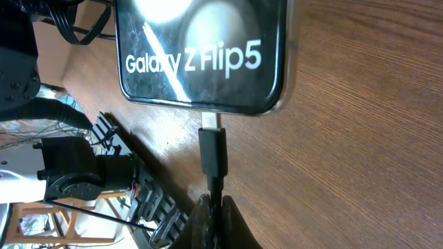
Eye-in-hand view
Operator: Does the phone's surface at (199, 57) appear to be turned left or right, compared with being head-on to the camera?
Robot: left
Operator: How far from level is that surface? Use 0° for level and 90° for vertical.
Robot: 17 deg
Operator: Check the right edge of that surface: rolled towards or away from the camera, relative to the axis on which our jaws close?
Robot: towards the camera
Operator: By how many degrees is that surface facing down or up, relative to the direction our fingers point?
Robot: 14 deg up
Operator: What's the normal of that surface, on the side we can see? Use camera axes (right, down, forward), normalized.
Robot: [-0.51, 0.16, -0.84]
